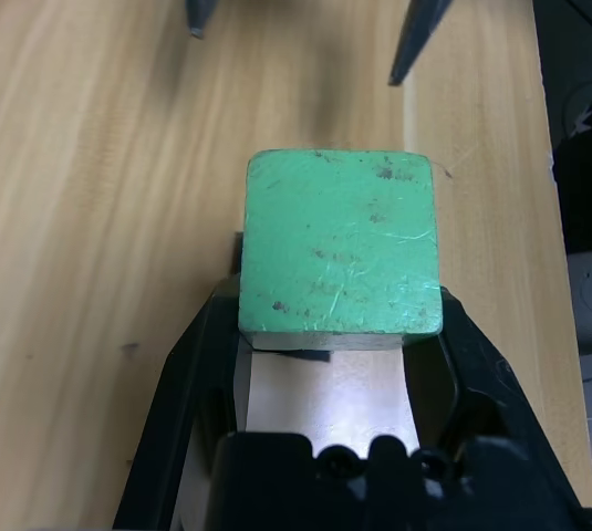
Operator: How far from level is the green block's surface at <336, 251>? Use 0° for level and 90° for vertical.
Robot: 10 degrees
